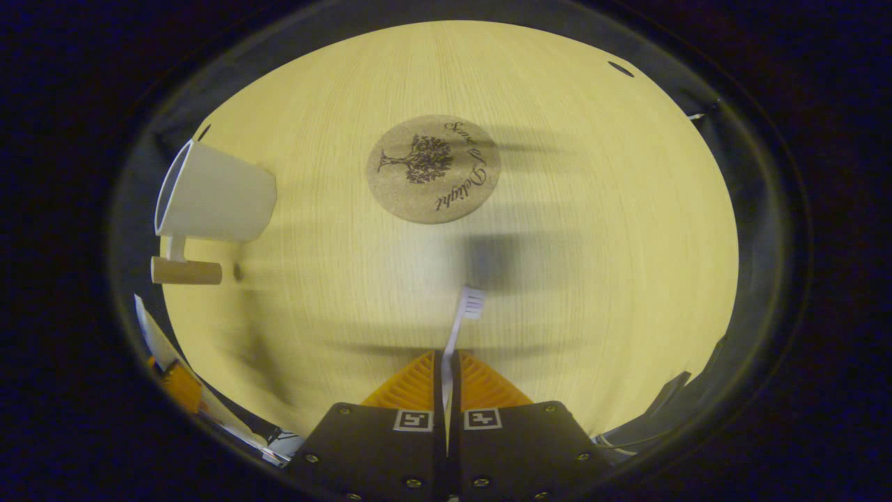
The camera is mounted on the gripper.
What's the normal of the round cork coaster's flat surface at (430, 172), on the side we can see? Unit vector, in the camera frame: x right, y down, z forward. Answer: x=-0.05, y=-0.02, z=-1.00
